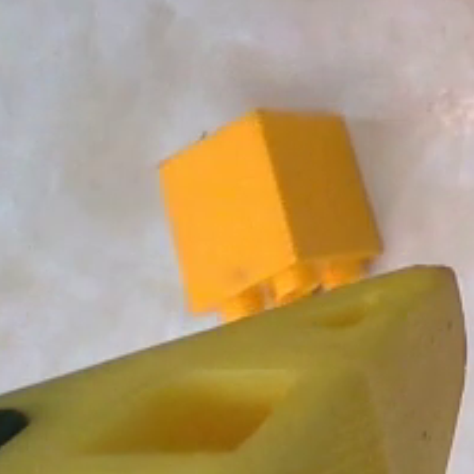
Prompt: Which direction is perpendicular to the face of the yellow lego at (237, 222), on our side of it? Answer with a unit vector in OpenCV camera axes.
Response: (-0.68, 0.00, -0.73)

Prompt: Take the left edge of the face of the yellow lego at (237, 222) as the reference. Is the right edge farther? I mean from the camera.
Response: Nope

